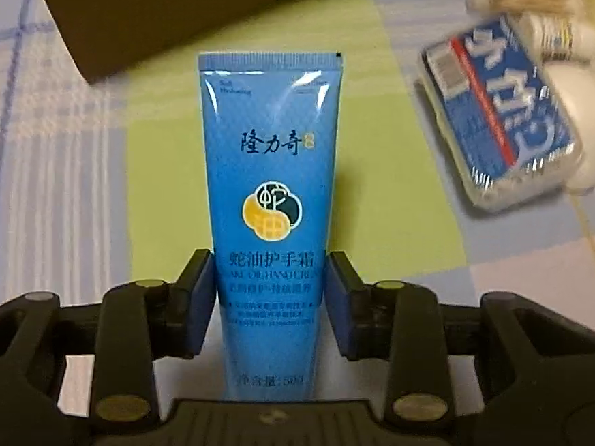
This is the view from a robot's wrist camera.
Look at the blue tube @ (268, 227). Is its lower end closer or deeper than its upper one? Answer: deeper
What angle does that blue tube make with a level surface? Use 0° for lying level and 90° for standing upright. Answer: 43 degrees
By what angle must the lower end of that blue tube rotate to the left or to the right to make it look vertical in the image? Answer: turn it to the left by 1 degree
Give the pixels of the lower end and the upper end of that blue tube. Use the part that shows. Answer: (273, 401) and (264, 51)
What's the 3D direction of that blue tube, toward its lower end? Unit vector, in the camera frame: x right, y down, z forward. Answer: [0.01, 0.92, 0.40]
